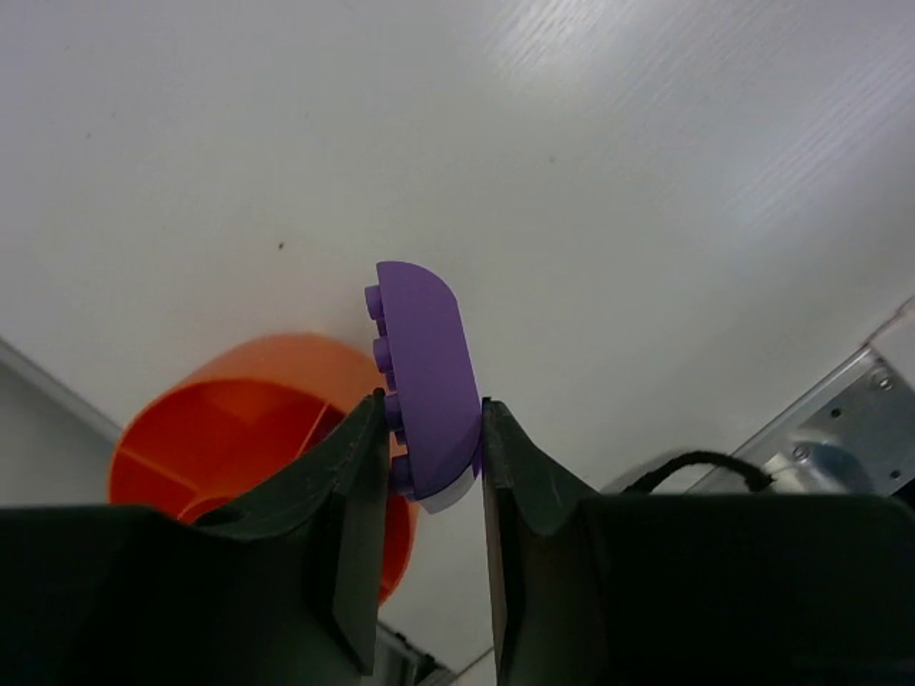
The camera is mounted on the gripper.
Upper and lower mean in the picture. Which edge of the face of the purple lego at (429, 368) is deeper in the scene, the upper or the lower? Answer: the upper edge
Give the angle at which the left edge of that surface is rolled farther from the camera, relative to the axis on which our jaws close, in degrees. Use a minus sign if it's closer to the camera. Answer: -4
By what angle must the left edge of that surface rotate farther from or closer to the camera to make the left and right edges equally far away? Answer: turn it 1 degree farther from the camera
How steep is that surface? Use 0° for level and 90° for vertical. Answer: 39 degrees
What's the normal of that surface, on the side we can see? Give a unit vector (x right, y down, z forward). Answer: x=0.07, y=-0.36, z=-0.93
